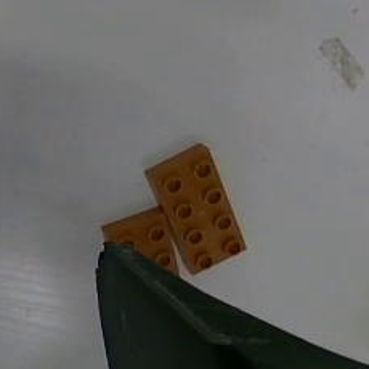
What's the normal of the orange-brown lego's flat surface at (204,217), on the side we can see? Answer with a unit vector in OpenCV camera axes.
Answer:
(0.41, 0.31, -0.86)
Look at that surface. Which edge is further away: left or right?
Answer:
Right.
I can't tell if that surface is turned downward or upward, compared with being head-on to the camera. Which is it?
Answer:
Down.
